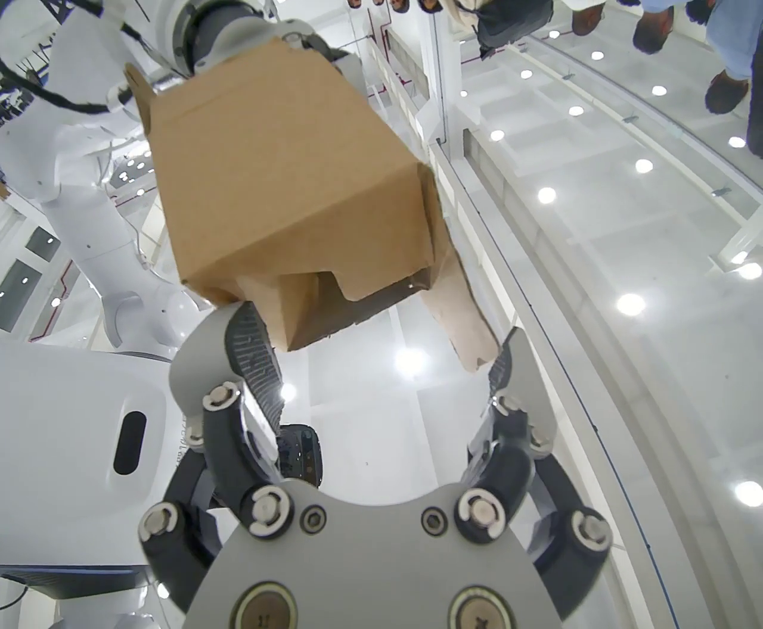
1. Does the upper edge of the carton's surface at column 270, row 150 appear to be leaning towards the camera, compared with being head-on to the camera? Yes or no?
No
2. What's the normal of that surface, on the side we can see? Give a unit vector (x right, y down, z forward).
x=-0.07, y=-0.33, z=-0.94
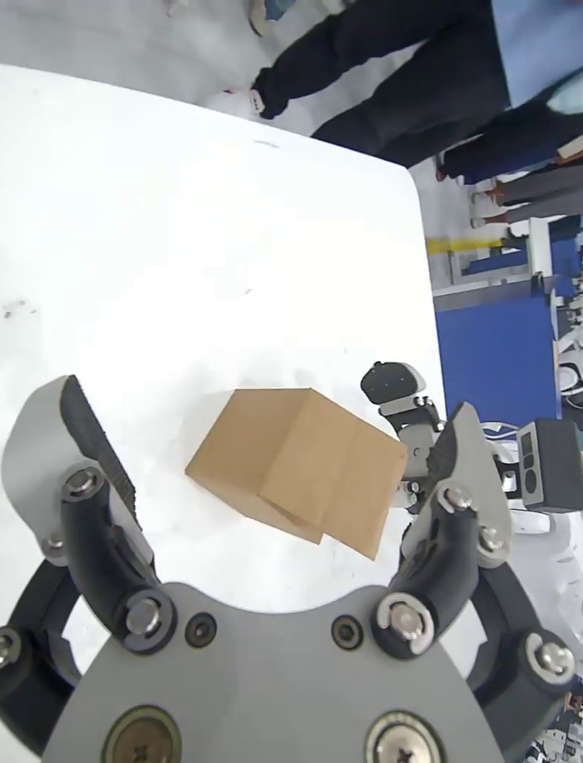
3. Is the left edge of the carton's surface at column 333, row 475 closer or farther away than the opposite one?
Closer
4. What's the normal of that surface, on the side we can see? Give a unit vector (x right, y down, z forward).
x=0.42, y=-0.24, z=-0.87
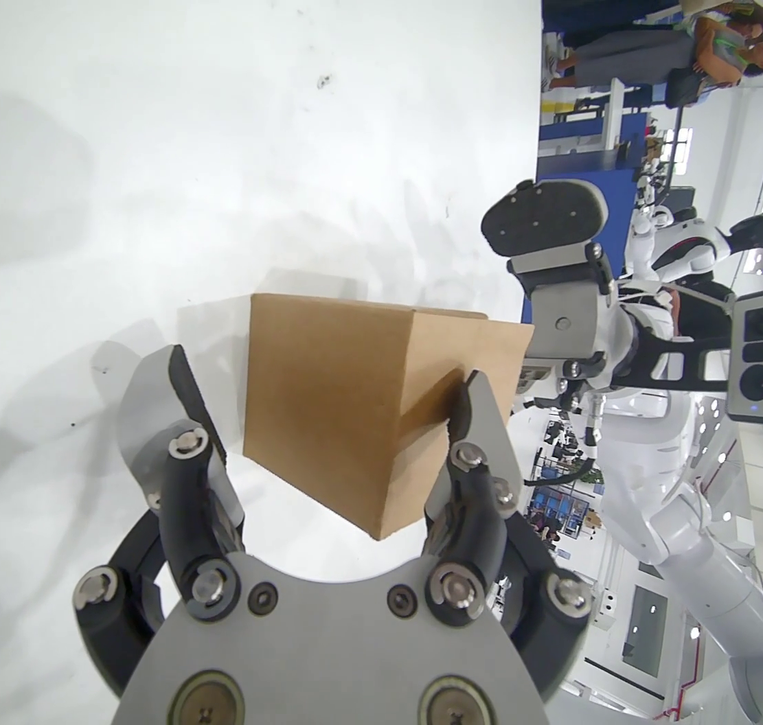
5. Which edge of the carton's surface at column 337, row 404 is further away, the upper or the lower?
The lower edge
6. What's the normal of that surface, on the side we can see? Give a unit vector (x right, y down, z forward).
x=-0.51, y=0.09, z=-0.85
